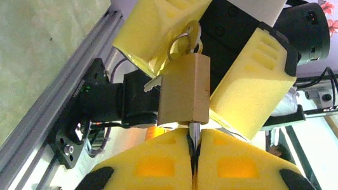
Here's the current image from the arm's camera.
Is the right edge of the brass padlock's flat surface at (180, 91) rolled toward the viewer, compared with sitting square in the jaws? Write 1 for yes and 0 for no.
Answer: 1
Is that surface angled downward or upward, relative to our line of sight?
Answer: up
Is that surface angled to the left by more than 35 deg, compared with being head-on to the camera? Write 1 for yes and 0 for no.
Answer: 1
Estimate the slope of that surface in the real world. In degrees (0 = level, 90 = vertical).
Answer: 50 deg
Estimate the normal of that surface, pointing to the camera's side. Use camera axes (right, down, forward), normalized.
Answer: x=-0.76, y=-0.26, z=-0.60
